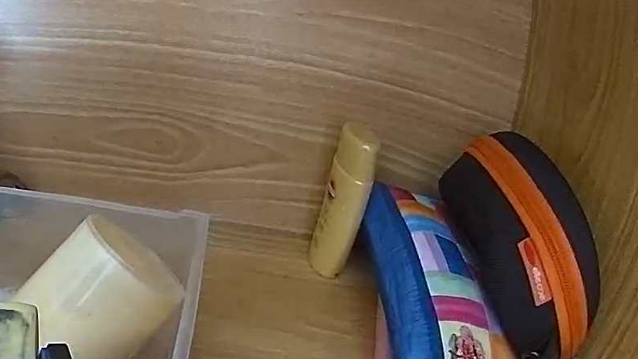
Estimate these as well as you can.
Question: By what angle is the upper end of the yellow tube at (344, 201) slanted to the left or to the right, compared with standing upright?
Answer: Left by 2°.

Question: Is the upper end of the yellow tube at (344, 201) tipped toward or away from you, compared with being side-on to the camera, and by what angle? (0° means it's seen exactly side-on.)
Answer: Toward by 26°.

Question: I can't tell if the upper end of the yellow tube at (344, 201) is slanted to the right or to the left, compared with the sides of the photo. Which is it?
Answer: Right.

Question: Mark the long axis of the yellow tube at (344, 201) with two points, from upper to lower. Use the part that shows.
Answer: (361, 124) and (321, 277)

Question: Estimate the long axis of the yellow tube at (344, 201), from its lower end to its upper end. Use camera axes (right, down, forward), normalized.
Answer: (0.22, -0.88, -0.41)

